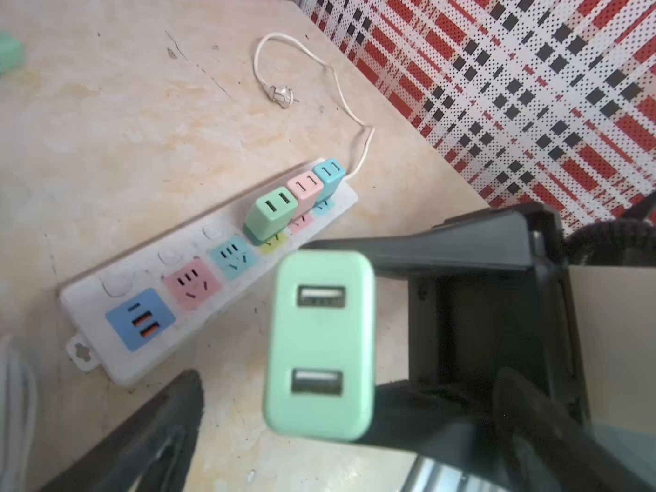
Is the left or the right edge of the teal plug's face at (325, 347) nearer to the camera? right
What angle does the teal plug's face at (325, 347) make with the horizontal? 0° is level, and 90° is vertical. 40 deg
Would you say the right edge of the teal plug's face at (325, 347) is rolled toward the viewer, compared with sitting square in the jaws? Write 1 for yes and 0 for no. 1
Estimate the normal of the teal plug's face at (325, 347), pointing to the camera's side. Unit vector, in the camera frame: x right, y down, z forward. (-0.20, -0.21, -0.96)
